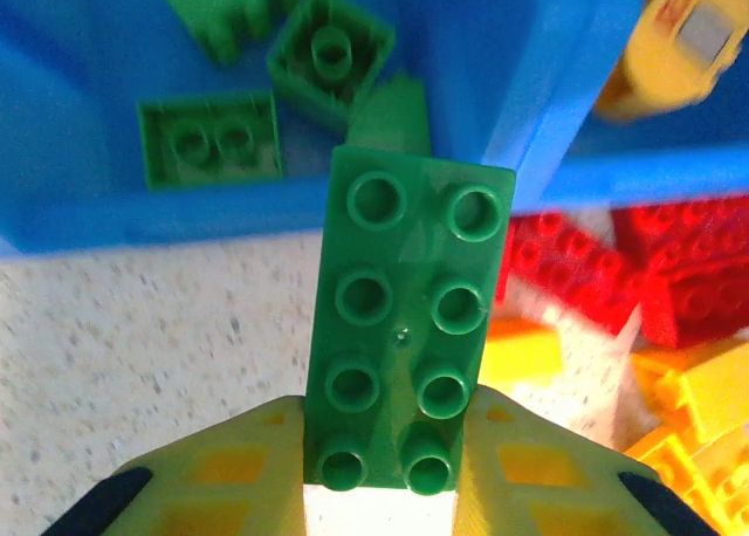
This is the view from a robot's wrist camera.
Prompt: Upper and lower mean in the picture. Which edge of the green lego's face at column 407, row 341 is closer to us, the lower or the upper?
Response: Upper.

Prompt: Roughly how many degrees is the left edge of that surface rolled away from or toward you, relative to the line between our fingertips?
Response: Toward by 4 deg.

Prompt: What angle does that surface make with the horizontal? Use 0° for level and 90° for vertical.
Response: 9 deg.

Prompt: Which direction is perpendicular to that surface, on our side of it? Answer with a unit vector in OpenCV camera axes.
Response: x=0.05, y=0.22, z=-0.97

